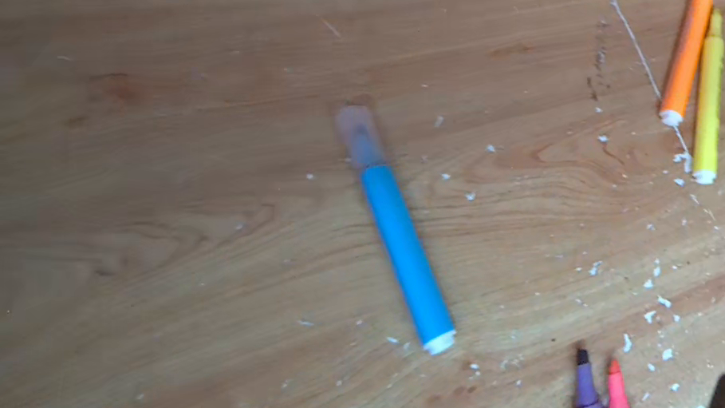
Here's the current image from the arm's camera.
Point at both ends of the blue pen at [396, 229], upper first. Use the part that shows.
[349, 105] and [443, 351]
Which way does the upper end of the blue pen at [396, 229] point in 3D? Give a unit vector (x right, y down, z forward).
x=-0.32, y=-0.89, z=0.32
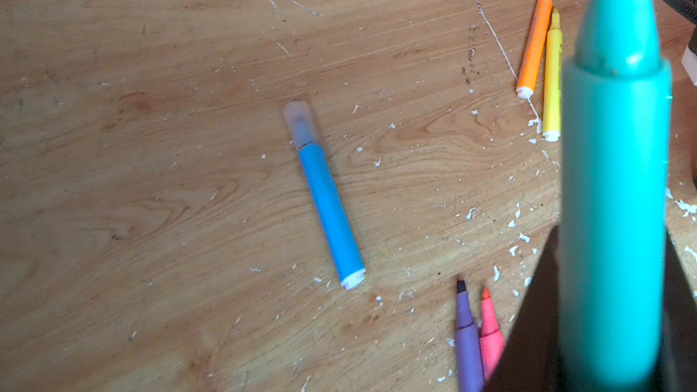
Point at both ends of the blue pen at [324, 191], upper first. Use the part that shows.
[292, 101] and [357, 285]
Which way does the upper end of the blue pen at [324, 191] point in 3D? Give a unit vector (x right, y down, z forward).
x=-0.39, y=-0.88, z=0.28
